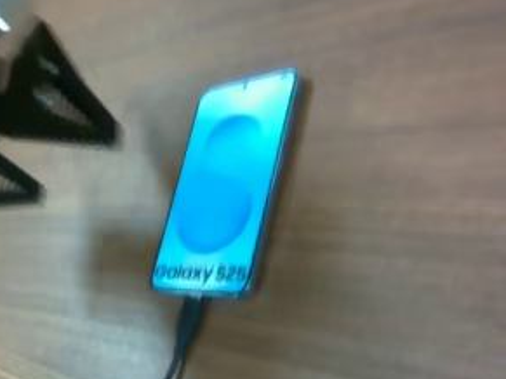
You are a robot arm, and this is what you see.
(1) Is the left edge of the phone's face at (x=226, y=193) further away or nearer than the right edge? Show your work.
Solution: Normal (right, down, forward): x=-0.45, y=-0.46, z=-0.76
Result: Further away
